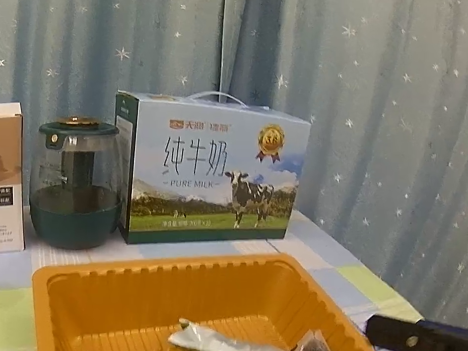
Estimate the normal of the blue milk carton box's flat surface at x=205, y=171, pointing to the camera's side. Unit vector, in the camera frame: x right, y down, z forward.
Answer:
[0.48, 0.28, -0.83]
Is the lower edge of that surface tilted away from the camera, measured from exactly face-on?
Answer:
yes
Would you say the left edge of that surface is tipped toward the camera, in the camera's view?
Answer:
yes
